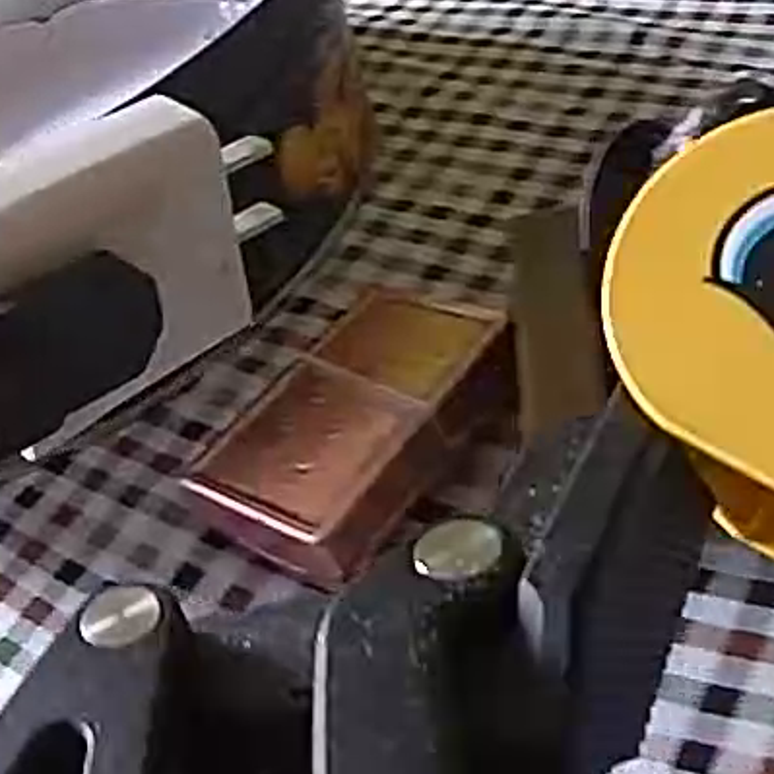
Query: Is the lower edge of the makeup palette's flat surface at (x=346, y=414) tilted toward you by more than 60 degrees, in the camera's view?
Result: no
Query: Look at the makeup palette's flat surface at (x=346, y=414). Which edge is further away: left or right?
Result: the left edge
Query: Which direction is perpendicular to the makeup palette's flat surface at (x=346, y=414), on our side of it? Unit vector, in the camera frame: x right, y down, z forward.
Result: x=-0.29, y=-0.75, z=-0.60
